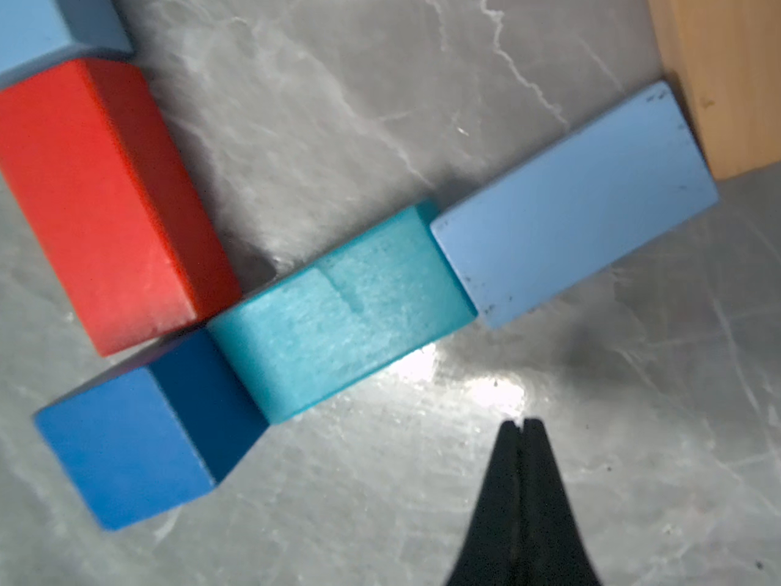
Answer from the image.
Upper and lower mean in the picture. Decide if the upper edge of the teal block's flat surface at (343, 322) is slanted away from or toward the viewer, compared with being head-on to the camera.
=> toward
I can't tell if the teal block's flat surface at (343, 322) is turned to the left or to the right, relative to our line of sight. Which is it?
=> left
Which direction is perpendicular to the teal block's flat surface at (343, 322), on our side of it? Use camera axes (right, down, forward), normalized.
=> (-0.25, 0.35, -0.90)
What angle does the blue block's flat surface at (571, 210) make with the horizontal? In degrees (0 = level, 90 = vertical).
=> 0°
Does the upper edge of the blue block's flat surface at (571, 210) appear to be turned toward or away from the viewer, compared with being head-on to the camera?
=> toward
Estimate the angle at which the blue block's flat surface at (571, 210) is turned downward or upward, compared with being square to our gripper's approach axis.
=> 16° up
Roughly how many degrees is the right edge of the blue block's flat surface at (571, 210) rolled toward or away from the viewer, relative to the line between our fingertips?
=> 1° toward
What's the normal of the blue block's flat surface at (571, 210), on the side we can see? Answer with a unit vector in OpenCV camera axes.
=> (-0.27, 0.34, -0.90)
